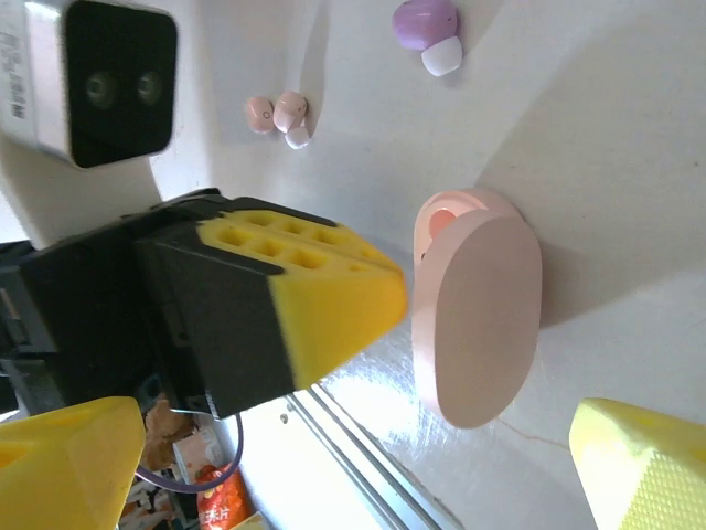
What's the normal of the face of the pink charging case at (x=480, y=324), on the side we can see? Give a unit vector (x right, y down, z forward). (0.57, 0.12, -0.81)
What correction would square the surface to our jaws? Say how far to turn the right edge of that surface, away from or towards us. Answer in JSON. {"turn": "towards", "degrees": 35}
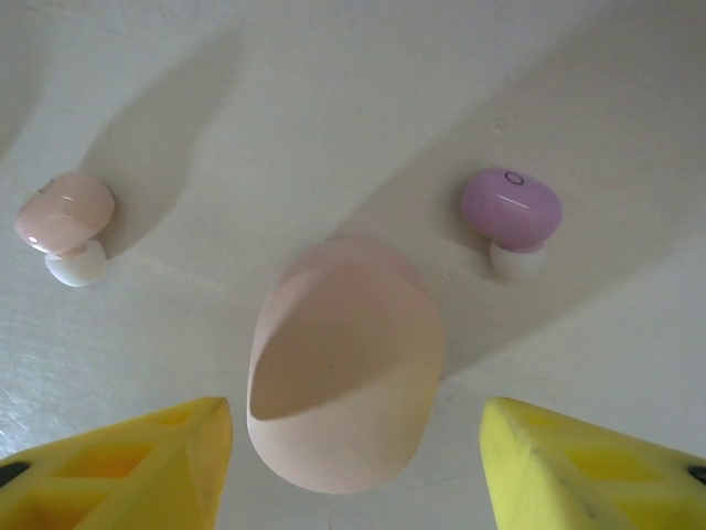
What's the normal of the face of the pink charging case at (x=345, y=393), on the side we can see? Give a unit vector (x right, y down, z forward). (-0.03, 0.31, -0.95)
